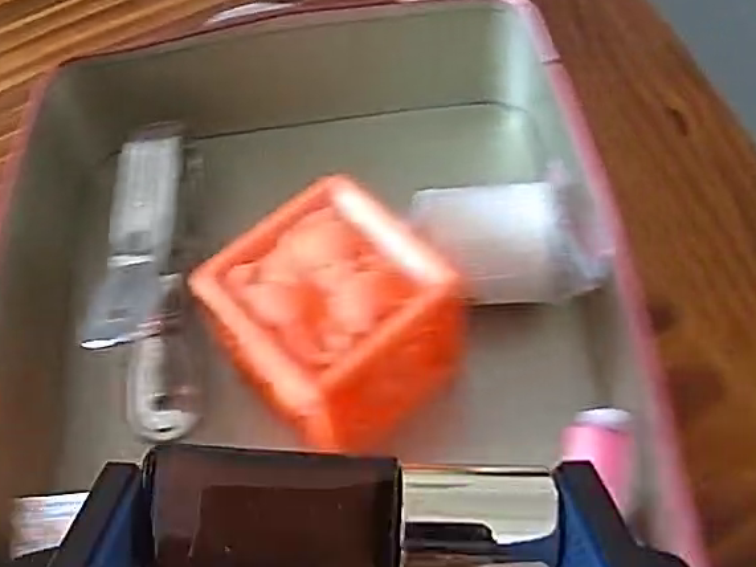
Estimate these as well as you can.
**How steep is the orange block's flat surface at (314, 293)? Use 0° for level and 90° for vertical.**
1°

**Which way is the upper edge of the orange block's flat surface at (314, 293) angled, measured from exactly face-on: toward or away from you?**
Away

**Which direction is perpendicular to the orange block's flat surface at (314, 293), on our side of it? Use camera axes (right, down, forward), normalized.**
x=-0.08, y=-0.54, z=-0.84

